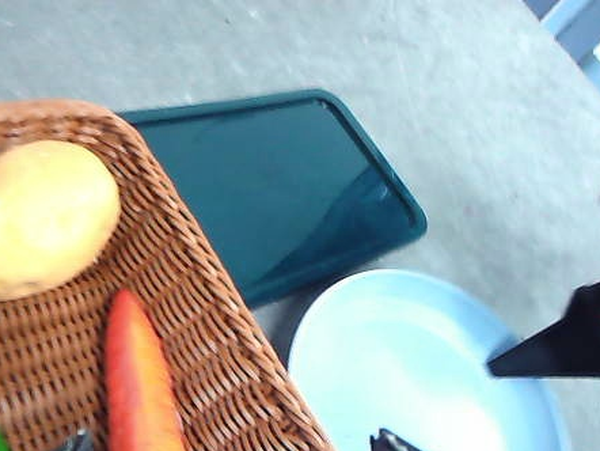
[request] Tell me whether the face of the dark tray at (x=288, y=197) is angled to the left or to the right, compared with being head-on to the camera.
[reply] Right
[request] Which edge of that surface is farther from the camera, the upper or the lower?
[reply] Upper
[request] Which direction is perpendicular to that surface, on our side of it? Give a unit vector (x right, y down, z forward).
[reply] x=0.50, y=-0.59, z=-0.63
